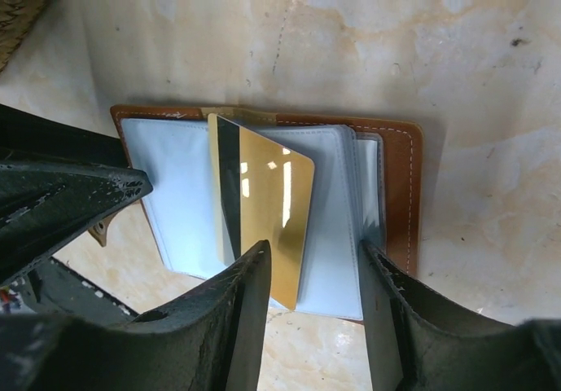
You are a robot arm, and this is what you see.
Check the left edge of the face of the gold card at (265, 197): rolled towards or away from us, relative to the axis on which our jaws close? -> Away from us.
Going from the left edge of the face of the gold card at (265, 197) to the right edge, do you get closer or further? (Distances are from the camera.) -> Closer.
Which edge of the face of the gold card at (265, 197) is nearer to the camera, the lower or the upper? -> The upper edge.
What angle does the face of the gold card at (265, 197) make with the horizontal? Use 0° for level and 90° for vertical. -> 1 degree.
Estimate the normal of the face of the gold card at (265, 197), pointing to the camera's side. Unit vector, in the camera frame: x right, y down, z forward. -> (-0.53, 0.40, -0.75)
